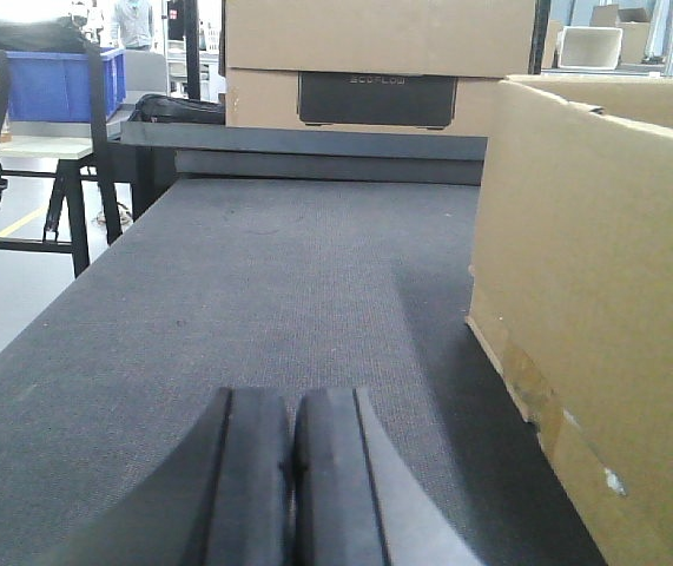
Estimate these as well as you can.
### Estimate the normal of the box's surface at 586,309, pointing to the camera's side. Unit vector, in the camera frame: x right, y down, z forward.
(-1.00, 0.02, -0.05)

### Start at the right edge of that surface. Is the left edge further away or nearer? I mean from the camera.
further away

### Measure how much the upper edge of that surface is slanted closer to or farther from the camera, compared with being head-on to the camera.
closer by 4 deg

